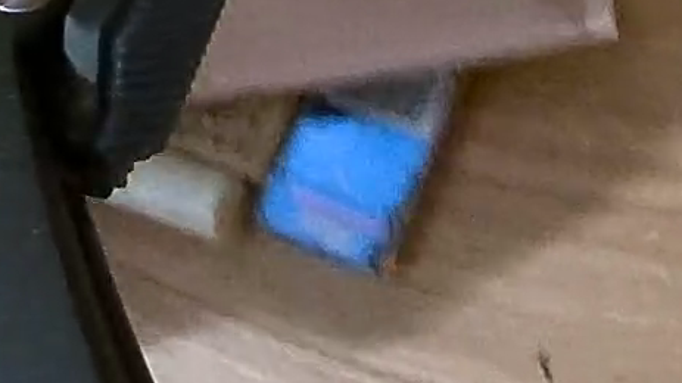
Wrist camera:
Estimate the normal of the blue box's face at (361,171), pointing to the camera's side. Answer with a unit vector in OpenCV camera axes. x=-0.25, y=-0.15, z=-0.96
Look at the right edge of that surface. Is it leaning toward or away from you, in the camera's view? Toward me.
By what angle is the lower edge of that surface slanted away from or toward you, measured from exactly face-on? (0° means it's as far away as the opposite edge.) 10° toward me.
